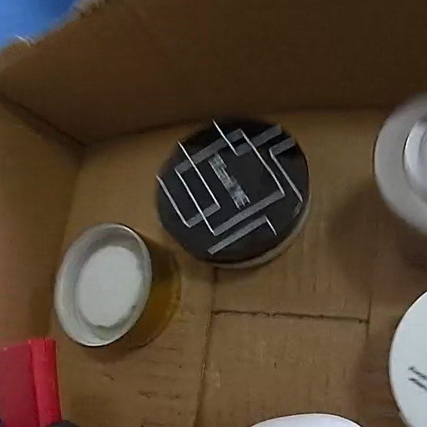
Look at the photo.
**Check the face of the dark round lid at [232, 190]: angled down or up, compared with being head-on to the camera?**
Up.

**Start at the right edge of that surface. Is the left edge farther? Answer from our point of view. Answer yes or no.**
Yes.

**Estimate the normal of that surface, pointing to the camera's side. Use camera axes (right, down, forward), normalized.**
x=-0.32, y=-0.35, z=-0.88

